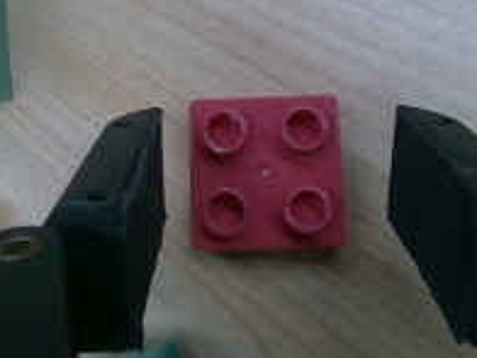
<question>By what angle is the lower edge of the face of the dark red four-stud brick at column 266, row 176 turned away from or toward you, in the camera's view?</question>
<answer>toward by 3°</answer>
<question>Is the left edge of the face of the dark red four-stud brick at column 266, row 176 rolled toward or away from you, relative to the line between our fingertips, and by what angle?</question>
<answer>away by 2°</answer>
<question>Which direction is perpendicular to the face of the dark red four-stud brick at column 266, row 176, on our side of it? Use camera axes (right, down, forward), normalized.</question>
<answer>[-0.02, -0.05, -1.00]</answer>
